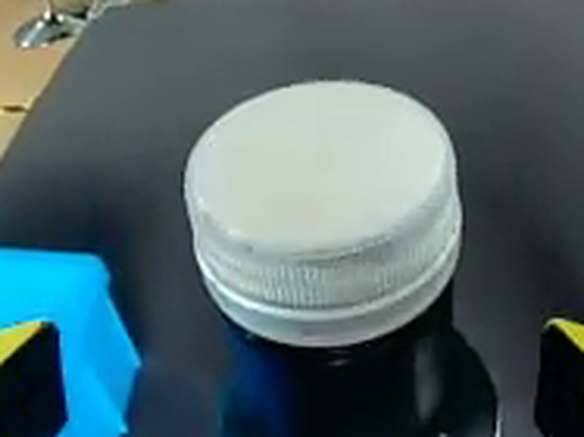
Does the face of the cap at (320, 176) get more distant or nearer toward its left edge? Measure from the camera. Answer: More distant
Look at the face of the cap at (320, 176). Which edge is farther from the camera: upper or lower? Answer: The upper edge
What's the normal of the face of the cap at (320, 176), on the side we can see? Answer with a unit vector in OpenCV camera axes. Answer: [-0.15, -0.68, -0.71]
